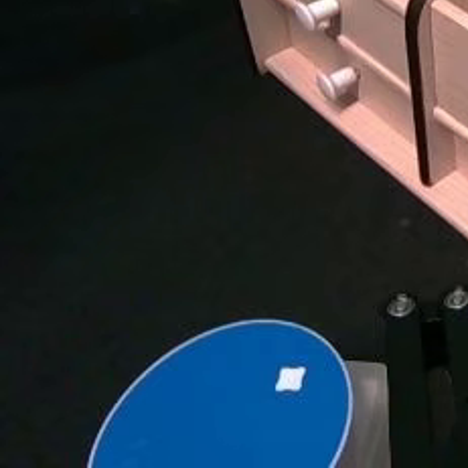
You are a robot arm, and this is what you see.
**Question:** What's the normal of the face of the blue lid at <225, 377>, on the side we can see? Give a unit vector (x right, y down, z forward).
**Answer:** x=-0.26, y=-0.66, z=-0.71

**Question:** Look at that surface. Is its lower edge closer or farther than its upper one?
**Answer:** closer

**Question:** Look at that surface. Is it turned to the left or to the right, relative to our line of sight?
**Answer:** left

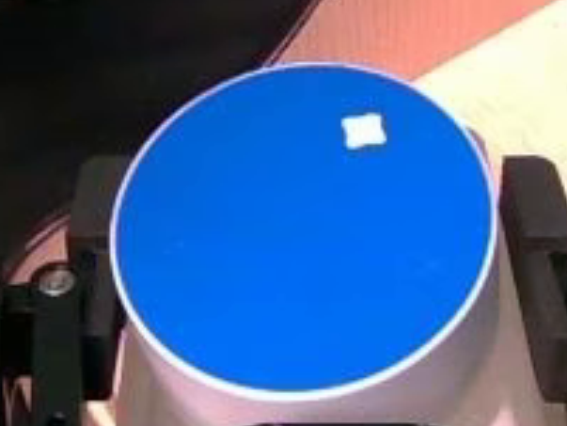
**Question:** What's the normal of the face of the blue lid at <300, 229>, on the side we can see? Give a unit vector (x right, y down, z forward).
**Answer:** x=-0.11, y=-0.63, z=-0.77

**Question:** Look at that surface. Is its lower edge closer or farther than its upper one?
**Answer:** closer

